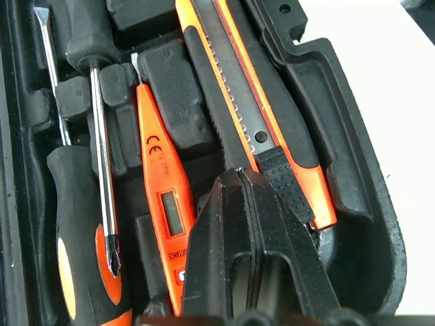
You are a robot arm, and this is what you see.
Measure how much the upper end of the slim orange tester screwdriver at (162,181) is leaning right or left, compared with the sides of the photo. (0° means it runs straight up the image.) 11° left
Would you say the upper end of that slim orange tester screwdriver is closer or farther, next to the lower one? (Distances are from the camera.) Farther
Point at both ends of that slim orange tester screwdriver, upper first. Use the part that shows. (139,53) and (187,312)
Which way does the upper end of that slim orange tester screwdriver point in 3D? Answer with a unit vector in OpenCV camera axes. [-0.23, -0.94, 0.27]
